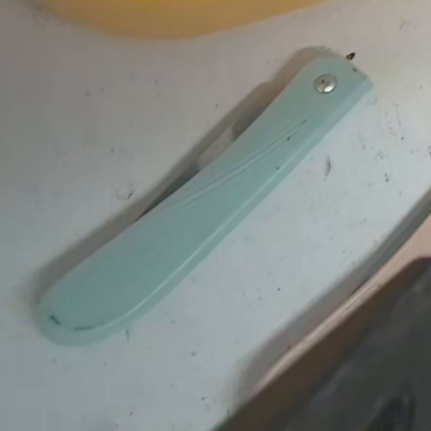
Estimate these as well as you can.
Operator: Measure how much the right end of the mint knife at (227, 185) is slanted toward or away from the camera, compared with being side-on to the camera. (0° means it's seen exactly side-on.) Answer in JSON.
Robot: {"direction": "away", "degrees": 5}
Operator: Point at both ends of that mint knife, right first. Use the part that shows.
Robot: (355, 63) and (60, 346)
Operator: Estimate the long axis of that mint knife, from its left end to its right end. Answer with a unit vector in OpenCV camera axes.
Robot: [0.70, -0.71, 0.06]
